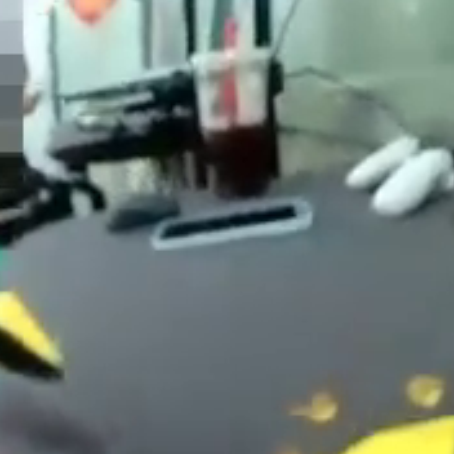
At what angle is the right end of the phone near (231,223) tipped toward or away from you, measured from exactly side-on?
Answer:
away by 2°
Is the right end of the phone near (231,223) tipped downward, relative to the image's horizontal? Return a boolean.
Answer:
false
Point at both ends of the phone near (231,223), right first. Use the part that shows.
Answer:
(312,209) and (149,238)
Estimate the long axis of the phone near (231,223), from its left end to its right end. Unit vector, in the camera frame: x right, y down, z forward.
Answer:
x=0.98, y=-0.18, z=0.02
